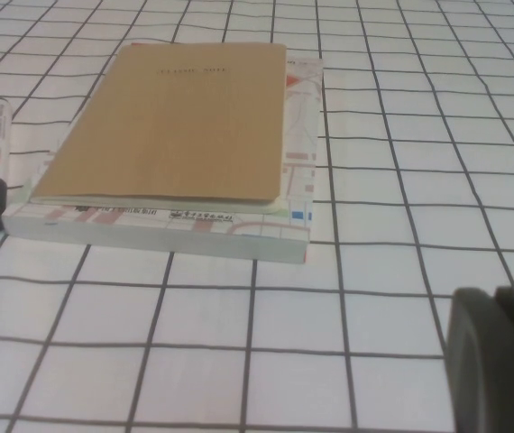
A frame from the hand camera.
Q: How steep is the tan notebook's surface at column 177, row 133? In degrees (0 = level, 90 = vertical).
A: 2 degrees.
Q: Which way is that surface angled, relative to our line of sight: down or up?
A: Up.
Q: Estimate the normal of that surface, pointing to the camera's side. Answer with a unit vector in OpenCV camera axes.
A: [-0.02, -0.76, -0.65]
